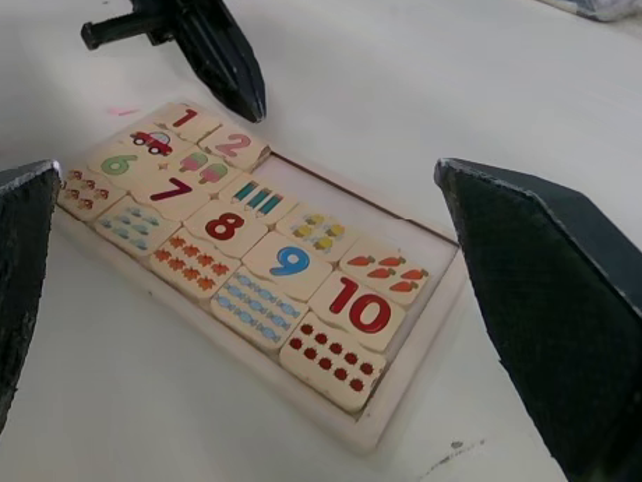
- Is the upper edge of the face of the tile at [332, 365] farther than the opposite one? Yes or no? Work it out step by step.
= Normal (right, down, forward): x=0.20, y=-0.67, z=-0.72
Result: Yes
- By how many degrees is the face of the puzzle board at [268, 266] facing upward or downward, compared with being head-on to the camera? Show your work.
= Normal (right, down, forward): x=0.20, y=-0.68, z=-0.70
Result: Up by 41°
